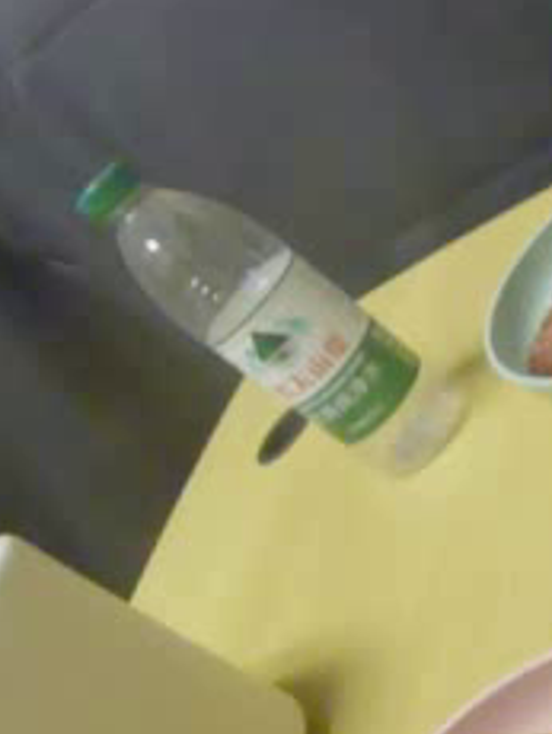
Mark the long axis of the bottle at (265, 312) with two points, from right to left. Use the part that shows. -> (443, 446) and (90, 180)
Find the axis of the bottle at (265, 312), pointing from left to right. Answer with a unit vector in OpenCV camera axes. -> (0.76, 0.63, 0.15)
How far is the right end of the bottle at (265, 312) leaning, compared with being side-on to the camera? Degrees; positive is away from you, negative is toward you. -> 6
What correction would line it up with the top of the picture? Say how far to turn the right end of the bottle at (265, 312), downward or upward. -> Turn it up by 37°.
